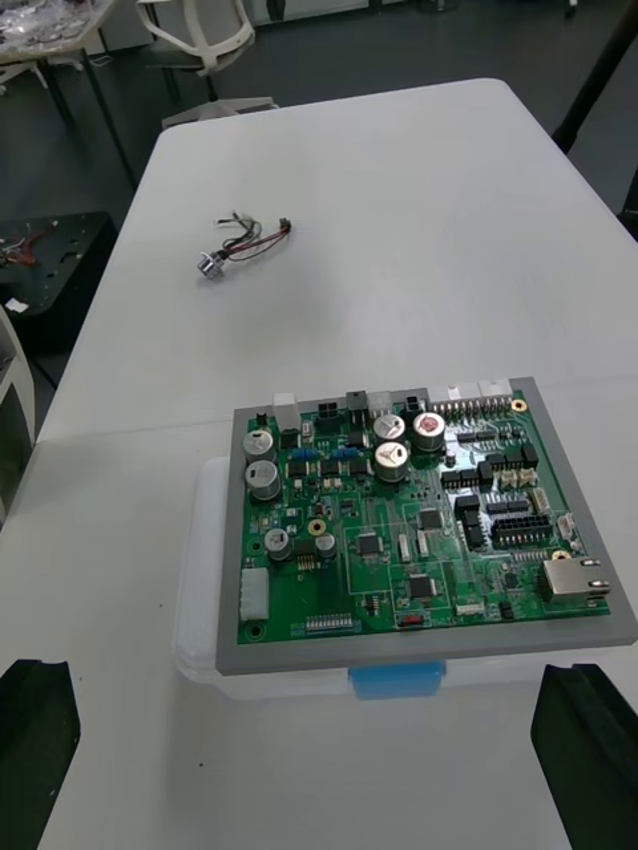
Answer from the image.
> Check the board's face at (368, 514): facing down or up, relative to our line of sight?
up
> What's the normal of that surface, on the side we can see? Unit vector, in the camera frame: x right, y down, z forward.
[-0.13, -0.62, -0.77]
